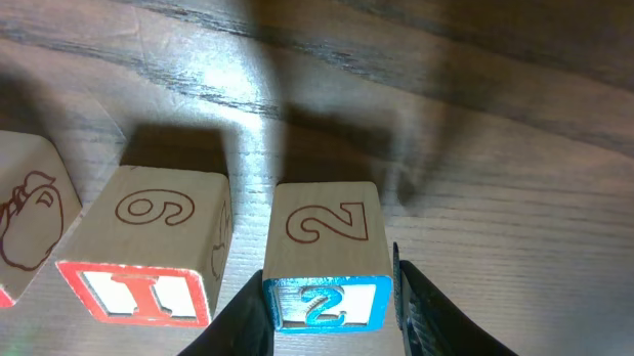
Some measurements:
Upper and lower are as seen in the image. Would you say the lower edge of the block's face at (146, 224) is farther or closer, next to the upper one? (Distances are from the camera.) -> Closer
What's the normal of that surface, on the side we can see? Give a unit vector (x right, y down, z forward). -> [0.13, -0.70, -0.71]
